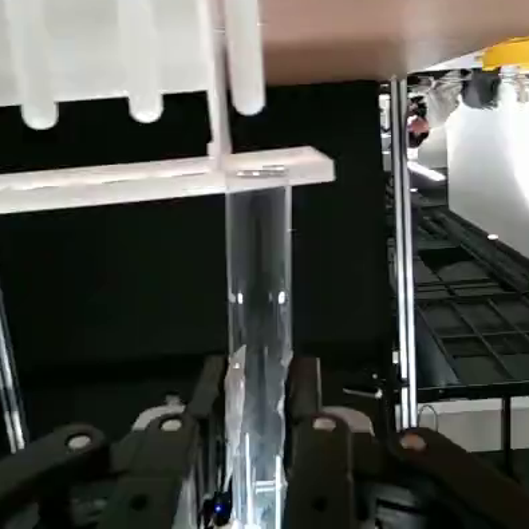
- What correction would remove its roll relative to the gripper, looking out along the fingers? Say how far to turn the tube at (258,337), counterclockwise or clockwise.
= Turn it counterclockwise by 1°.
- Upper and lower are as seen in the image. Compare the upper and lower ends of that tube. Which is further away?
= The lower end.
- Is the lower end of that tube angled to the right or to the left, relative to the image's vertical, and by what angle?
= To the left by 1°.
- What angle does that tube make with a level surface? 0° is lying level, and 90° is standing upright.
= 81°.
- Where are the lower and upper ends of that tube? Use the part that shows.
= (255,528) and (260,170)
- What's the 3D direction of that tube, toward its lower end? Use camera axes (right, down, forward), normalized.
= [-0.01, 0.99, 0.17]
